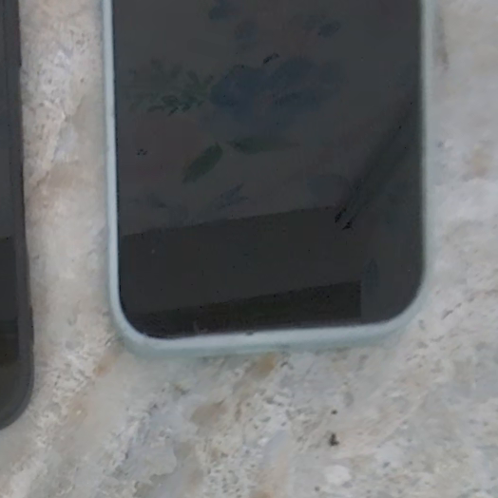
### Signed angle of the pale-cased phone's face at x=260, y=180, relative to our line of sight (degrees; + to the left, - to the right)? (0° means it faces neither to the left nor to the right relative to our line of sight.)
-11

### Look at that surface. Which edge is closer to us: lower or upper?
Lower

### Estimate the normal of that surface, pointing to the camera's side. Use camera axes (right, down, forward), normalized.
[0.16, -0.37, -0.91]

